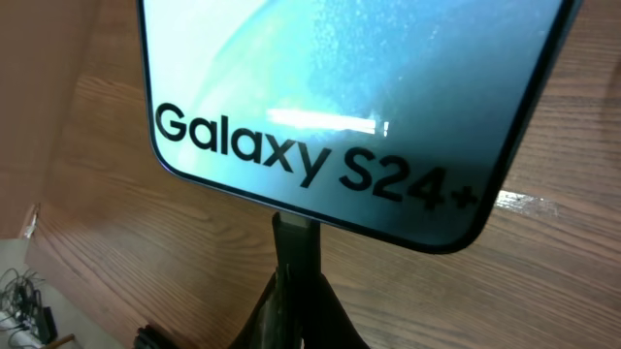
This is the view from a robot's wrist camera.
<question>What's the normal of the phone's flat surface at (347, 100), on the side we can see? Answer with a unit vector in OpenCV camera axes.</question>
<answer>x=-0.35, y=0.32, z=-0.88</answer>
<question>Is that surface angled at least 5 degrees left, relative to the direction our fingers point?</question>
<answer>Yes.</answer>
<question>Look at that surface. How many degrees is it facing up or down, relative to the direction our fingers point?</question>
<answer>Up by 5 degrees.</answer>
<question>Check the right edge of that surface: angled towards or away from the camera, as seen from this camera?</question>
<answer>Towards.</answer>
